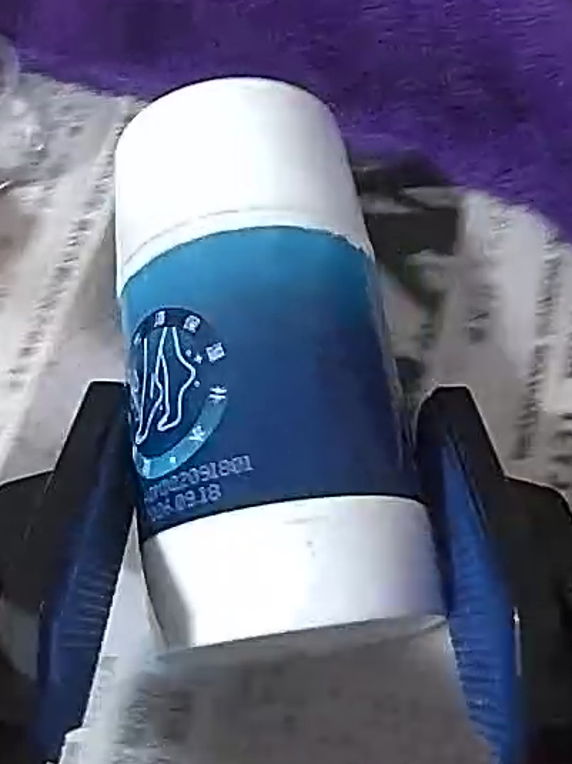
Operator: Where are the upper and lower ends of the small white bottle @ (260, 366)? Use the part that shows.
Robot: (226, 79) and (298, 651)
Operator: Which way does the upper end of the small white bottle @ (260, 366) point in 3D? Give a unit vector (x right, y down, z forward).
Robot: x=-0.13, y=-0.94, z=0.33
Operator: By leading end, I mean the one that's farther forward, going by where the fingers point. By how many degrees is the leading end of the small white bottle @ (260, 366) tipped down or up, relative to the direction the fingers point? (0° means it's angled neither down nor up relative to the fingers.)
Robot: 43° up
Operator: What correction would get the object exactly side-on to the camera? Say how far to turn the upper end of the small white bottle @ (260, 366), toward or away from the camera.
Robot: Turn it 23° toward the camera
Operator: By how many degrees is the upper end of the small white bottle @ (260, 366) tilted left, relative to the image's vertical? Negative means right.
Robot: 7
